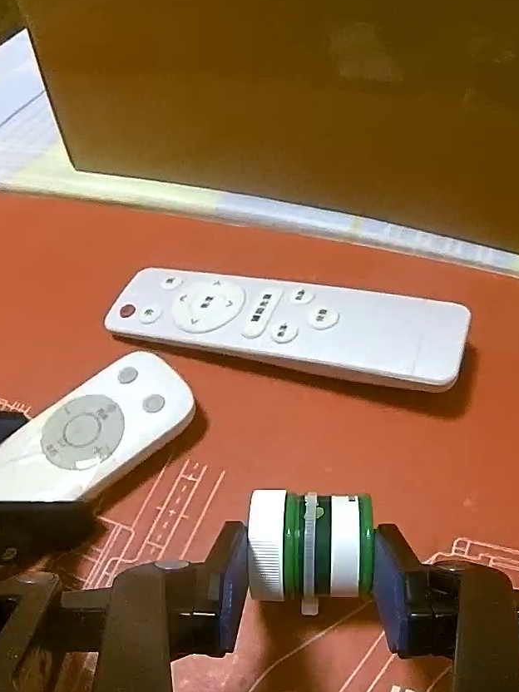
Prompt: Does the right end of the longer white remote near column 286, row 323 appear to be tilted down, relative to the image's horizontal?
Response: Yes.

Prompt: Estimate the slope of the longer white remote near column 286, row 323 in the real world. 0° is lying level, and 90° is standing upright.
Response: 5 degrees.

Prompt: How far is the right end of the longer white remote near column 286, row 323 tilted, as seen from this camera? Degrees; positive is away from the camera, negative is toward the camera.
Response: -24

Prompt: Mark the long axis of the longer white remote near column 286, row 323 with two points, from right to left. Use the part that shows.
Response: column 464, row 354 and column 108, row 296

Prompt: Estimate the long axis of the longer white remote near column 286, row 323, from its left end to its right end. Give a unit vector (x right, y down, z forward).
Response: x=0.90, y=0.16, z=-0.41

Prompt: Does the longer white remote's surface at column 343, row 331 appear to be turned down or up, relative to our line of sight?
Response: Up.

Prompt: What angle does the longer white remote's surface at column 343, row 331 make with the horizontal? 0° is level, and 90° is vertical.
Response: 5 degrees.

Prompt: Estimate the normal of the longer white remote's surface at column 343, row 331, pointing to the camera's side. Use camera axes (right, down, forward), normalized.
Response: x=-0.20, y=-0.66, z=-0.73

